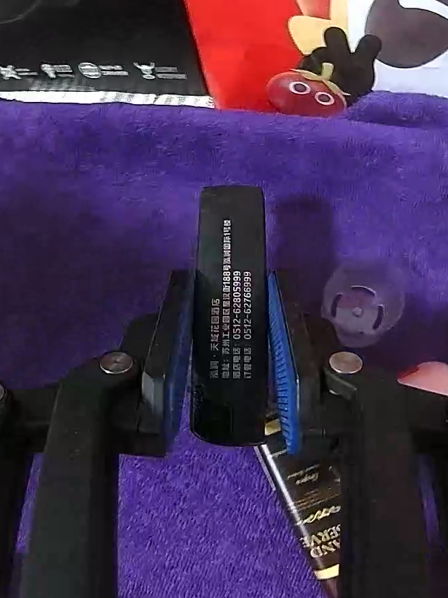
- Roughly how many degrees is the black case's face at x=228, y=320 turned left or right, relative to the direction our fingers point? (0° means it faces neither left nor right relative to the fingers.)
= left by 4 degrees
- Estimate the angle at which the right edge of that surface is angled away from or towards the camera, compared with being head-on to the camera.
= towards the camera by 3 degrees
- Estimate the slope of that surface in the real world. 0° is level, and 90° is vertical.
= 7 degrees
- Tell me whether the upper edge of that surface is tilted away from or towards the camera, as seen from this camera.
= away from the camera
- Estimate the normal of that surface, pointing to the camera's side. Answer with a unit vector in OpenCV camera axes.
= [-0.06, -0.23, -0.97]
